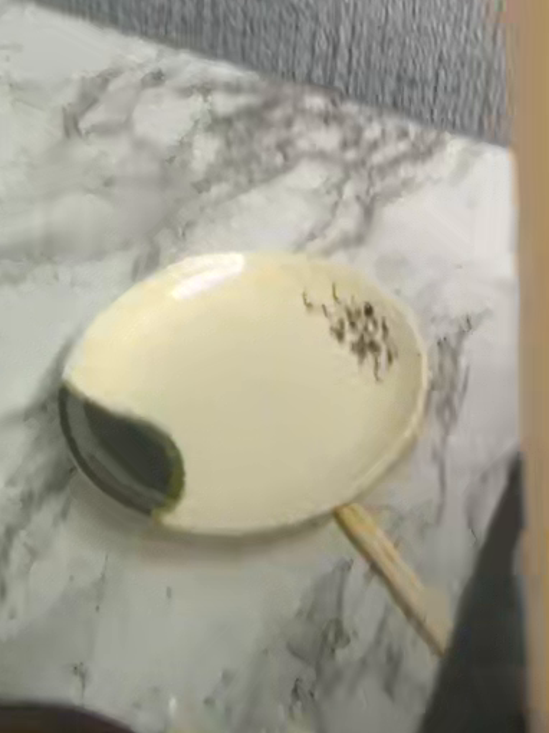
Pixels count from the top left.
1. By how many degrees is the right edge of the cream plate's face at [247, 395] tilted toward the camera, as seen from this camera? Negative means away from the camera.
-6
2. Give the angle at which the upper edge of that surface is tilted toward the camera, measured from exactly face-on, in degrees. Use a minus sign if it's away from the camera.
-42
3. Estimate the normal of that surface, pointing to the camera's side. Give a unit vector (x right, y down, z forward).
x=0.10, y=-0.69, z=-0.72
